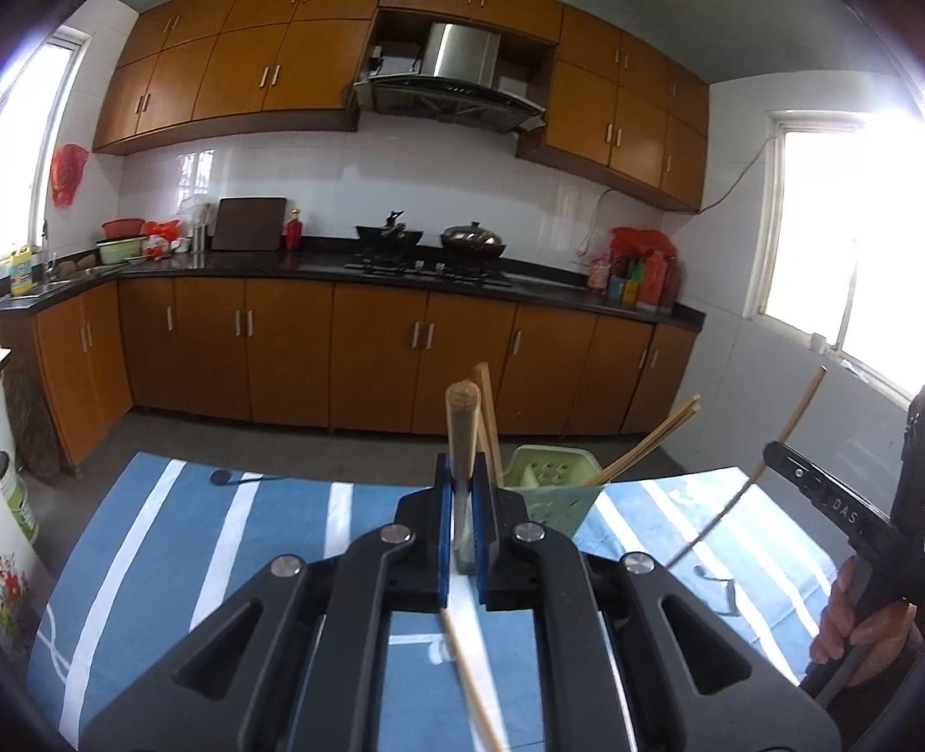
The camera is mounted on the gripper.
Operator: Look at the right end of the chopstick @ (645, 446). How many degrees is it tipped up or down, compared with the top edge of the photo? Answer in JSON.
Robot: {"direction": "up", "degrees": 39}
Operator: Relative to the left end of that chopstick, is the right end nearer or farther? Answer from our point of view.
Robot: Nearer
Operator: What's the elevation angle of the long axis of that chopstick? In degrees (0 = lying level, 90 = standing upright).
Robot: 61°
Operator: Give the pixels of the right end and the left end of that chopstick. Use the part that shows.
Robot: (701, 398) and (586, 490)
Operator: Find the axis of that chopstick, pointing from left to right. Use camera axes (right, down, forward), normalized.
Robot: x=0.61, y=-0.66, z=-0.45
